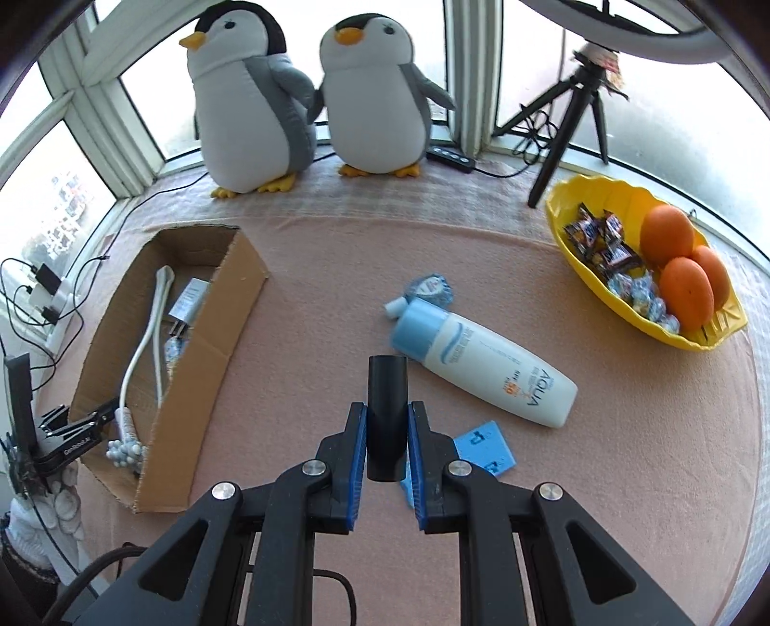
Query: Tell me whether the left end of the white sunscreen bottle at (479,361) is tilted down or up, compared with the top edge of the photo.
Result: Up
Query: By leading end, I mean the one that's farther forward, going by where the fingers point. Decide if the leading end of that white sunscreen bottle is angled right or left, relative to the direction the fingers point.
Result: Left
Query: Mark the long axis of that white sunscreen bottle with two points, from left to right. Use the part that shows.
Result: (387,311) and (569,413)
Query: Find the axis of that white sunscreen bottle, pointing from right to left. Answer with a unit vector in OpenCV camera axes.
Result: x=-0.84, y=-0.46, z=0.28
